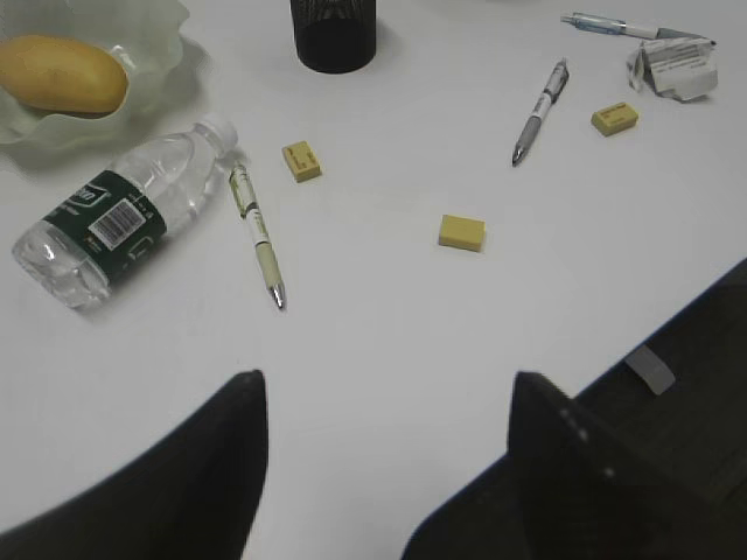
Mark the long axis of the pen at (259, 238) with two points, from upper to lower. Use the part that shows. (234, 165) and (284, 309)
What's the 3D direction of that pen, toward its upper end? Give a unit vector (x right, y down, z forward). [-0.36, -0.77, 0.52]
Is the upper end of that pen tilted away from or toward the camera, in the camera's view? away from the camera
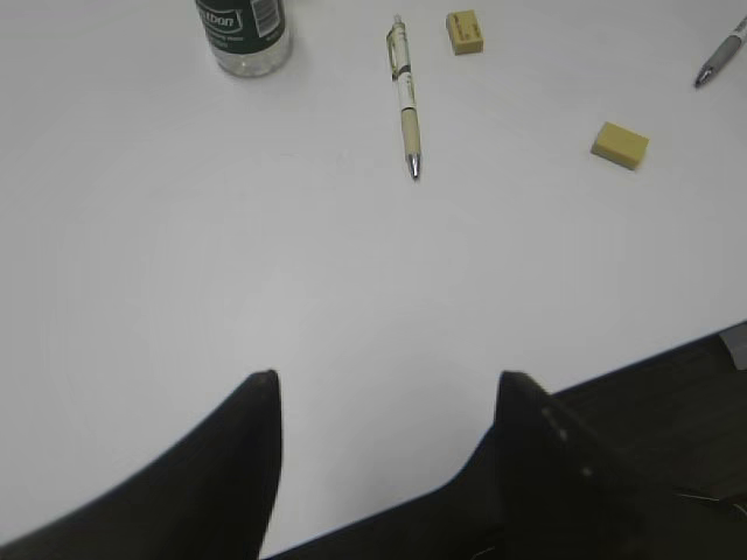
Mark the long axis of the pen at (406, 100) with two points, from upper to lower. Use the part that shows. (393, 16) and (418, 178)
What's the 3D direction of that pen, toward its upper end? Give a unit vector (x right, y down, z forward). [-0.10, -0.91, 0.40]
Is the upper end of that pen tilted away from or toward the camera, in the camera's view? away from the camera
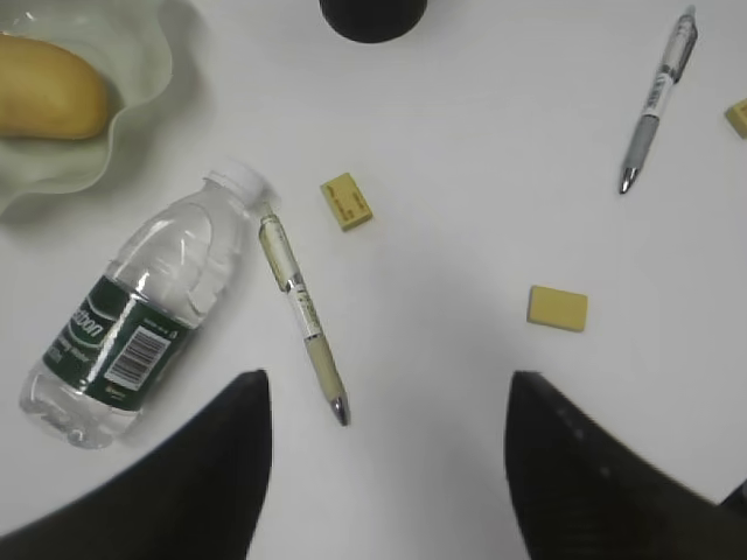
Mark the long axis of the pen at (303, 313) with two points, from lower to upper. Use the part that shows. (347, 424) and (260, 204)
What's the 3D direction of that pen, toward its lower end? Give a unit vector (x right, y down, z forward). [0.39, 0.89, -0.23]
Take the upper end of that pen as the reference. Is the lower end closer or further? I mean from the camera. closer
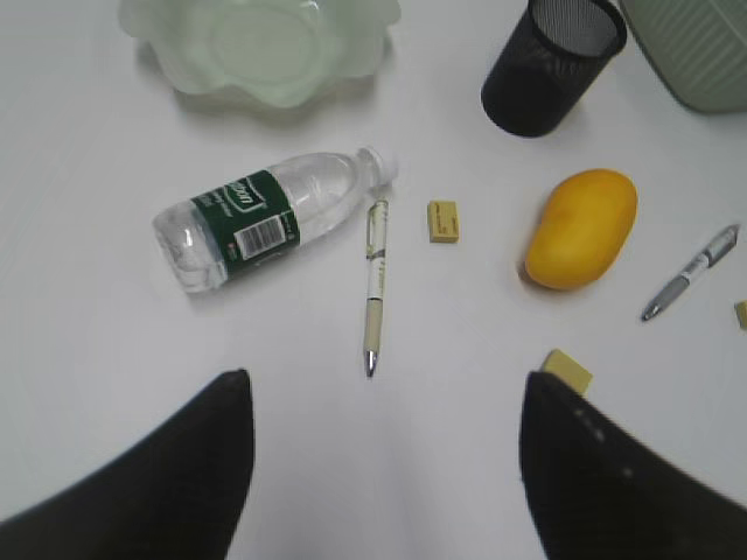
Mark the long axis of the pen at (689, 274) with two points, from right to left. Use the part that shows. (741, 226) and (641, 319)
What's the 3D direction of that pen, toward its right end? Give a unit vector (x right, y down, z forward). [0.77, -0.52, 0.37]
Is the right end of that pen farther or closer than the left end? farther
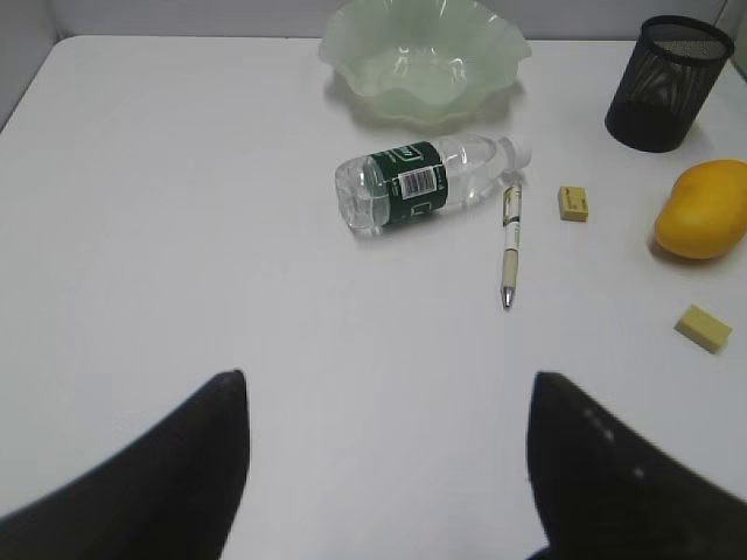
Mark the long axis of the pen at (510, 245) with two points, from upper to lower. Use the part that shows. (513, 180) and (508, 309)
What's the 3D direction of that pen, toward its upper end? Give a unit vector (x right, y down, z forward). [0.19, -0.75, 0.64]
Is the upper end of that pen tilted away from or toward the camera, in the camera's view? away from the camera
